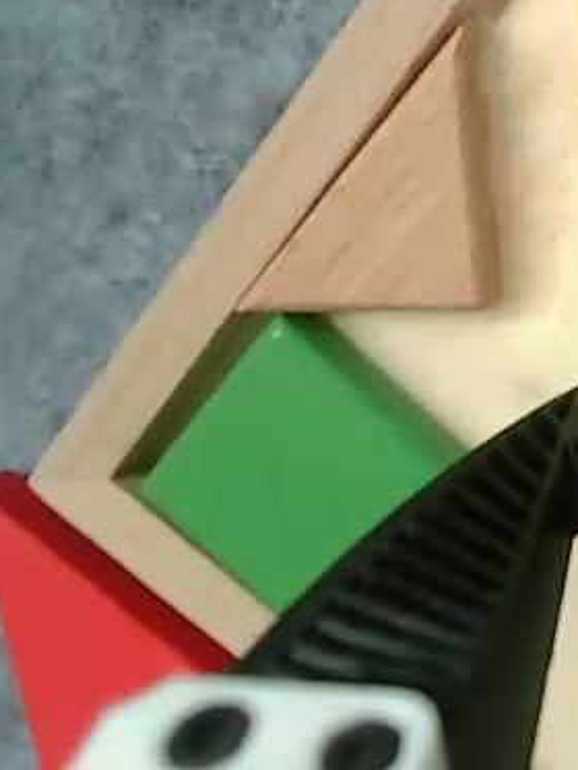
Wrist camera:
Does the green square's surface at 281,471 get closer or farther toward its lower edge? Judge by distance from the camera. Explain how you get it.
Normal (right, down, forward): [-0.48, 0.31, -0.82]
Result: farther
